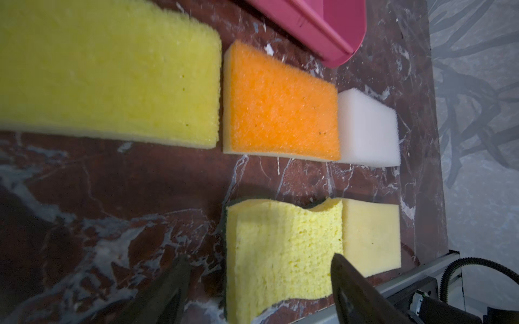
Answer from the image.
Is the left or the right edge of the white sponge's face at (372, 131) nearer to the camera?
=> Left
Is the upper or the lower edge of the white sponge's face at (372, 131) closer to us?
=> Lower
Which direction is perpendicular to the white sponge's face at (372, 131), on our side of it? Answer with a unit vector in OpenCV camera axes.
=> [0.54, -0.08, -0.84]
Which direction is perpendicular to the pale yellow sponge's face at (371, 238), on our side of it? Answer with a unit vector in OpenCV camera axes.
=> [0.55, -0.09, -0.83]
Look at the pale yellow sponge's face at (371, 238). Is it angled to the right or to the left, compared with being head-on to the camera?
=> Right
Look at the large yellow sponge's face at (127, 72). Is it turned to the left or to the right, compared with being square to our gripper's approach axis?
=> Right
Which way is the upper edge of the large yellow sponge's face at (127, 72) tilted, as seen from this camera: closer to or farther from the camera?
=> Farther
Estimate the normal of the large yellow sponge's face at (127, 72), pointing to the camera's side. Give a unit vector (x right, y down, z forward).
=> [0.54, -0.08, -0.84]
